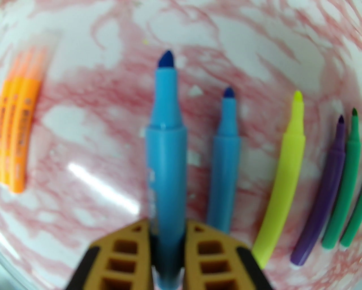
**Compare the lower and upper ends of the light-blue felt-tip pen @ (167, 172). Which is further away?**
Lower.

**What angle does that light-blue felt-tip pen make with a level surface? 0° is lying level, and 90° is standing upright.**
5 degrees.

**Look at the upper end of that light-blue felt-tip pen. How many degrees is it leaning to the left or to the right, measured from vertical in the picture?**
Left by 1 degree.

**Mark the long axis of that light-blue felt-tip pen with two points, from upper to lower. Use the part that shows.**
(165, 50) and (170, 289)

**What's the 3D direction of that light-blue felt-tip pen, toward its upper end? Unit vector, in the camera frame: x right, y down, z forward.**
[-0.01, -0.98, -0.19]

